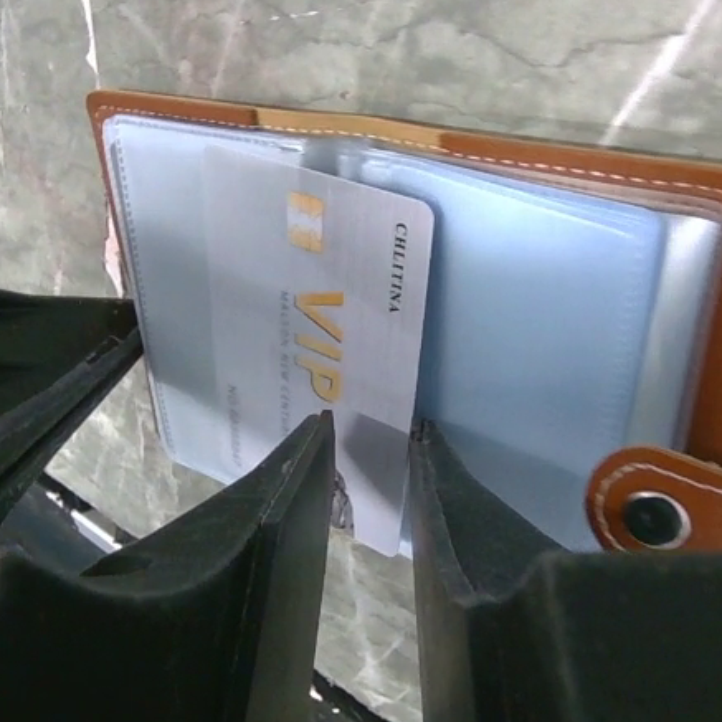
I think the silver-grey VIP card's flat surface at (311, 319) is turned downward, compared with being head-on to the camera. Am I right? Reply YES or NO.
YES

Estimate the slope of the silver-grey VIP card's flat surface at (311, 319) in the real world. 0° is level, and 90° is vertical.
2 degrees

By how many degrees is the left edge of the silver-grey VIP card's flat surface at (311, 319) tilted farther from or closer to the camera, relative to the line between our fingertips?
farther from the camera by 32 degrees

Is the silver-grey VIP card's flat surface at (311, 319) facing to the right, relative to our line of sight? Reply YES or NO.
NO

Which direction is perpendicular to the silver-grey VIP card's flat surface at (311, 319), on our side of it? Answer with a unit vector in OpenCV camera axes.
[-0.57, 0.41, -0.71]

